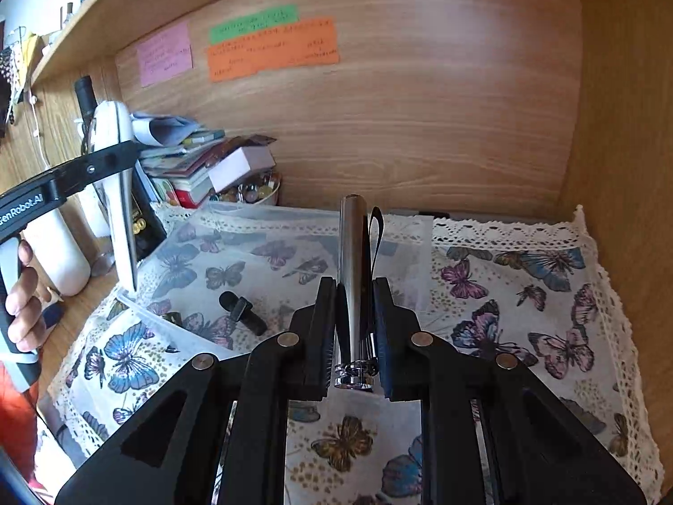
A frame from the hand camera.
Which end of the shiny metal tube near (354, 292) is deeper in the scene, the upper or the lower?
The upper end.
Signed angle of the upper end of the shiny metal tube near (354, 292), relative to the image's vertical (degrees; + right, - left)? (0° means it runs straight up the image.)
0
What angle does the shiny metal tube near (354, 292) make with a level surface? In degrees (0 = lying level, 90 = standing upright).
14°.
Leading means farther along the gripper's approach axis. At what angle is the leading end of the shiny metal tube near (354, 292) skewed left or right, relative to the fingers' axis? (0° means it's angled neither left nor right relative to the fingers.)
0°.
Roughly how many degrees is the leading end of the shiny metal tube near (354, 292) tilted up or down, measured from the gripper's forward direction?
35° up.
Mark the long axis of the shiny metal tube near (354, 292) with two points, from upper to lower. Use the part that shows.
(353, 194) and (354, 389)
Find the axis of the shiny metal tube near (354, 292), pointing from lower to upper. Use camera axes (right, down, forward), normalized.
x=0.03, y=-0.83, z=0.55
